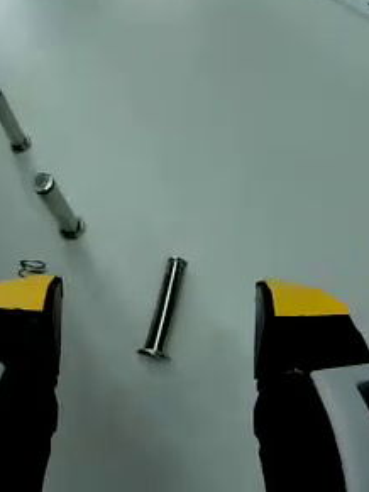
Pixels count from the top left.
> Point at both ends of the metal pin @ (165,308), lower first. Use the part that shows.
(150,357) and (178,257)
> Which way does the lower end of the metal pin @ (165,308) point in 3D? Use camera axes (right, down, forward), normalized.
(-0.21, 0.92, -0.33)
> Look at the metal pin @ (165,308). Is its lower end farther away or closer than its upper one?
closer
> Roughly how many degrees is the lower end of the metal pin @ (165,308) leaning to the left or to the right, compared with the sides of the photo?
to the left by 15 degrees
